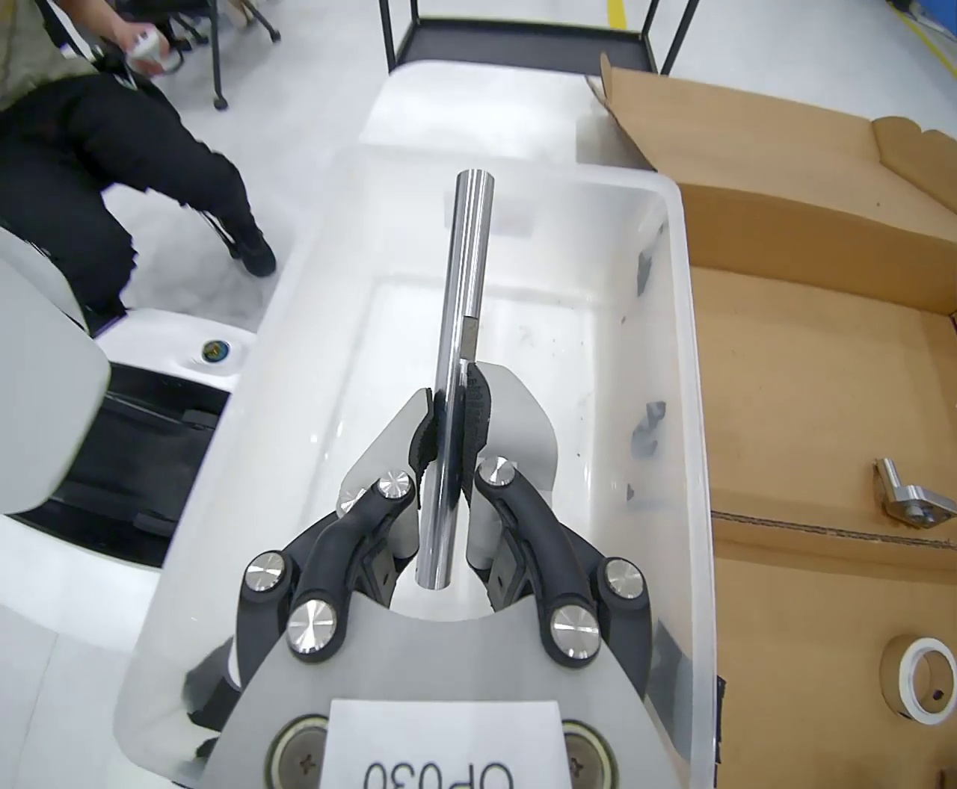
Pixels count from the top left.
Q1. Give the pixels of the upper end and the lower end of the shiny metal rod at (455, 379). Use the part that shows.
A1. (475, 168) and (431, 589)

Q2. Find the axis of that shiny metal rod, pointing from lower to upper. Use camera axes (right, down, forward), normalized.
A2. [0.10, -0.99, 0.03]

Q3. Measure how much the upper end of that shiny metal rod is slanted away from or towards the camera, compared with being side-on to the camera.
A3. 5° away

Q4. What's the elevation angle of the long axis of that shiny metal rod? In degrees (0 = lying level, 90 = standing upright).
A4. 19°

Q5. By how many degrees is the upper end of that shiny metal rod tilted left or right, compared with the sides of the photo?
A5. 6° right

